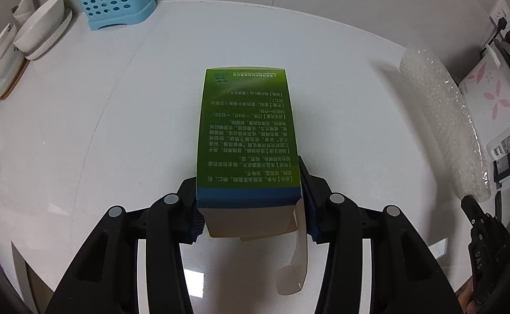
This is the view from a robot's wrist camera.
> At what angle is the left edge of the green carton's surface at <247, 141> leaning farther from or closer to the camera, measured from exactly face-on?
5 deg closer to the camera.
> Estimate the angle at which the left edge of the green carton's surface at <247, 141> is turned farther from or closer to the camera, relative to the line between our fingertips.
5 deg closer to the camera.
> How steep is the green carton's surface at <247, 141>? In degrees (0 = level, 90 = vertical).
4 deg.
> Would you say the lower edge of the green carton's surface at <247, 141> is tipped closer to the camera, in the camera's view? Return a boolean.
True
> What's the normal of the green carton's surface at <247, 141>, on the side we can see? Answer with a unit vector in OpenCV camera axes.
[0.11, -0.25, -0.96]
